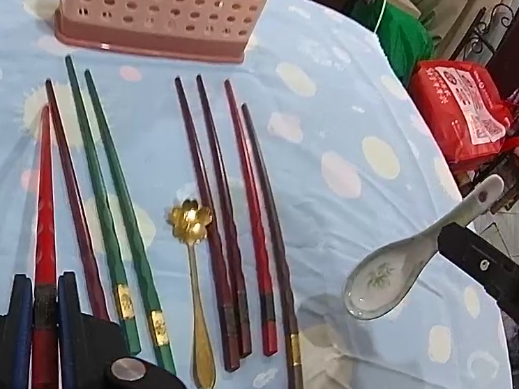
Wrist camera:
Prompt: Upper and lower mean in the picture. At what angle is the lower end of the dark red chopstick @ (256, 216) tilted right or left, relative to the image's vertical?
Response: Right by 9°.

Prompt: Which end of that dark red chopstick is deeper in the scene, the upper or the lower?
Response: The upper end.

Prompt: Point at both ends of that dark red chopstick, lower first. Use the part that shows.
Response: (271, 355) and (226, 79)

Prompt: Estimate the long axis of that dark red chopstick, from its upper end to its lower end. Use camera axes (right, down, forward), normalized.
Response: x=0.17, y=0.82, z=-0.55

